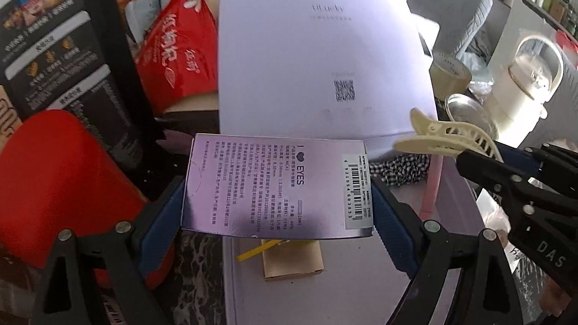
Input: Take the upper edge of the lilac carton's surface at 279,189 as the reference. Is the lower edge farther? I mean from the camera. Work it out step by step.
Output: Normal (right, down, forward): [0.07, -0.29, -0.95]
Result: no
